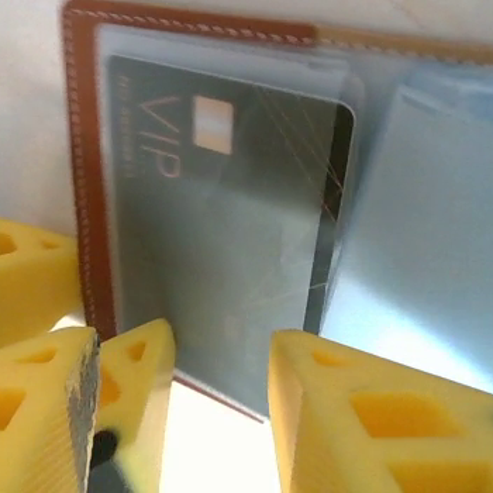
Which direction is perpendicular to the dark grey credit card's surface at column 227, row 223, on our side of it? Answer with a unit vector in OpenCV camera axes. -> x=-0.43, y=0.49, z=-0.76
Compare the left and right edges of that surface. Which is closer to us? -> the right edge
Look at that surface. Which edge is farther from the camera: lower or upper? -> the lower edge
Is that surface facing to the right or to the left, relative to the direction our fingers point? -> to the left
